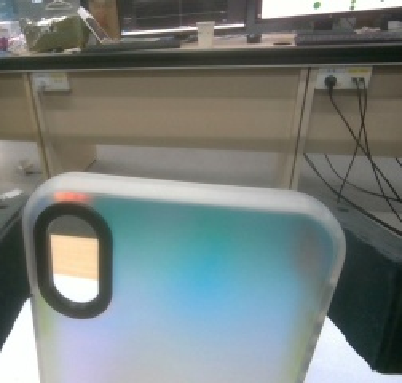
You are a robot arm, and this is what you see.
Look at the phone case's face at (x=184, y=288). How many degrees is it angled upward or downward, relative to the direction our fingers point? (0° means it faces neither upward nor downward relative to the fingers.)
Downward by 2°.
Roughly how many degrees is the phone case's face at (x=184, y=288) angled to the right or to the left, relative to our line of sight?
To the right by 2°.
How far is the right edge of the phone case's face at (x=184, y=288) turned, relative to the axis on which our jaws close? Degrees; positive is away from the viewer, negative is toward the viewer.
-6
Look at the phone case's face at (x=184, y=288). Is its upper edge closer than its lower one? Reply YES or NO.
YES
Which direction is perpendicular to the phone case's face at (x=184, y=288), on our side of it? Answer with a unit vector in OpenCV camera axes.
(0.08, 0.34, -0.94)
